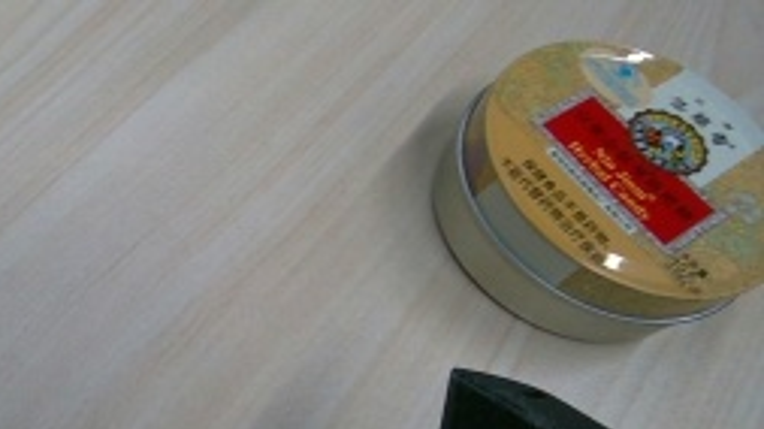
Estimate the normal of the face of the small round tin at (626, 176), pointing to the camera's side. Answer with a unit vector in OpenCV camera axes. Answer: [0.40, -0.55, -0.73]
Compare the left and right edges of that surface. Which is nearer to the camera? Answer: left
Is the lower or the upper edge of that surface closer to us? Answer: lower
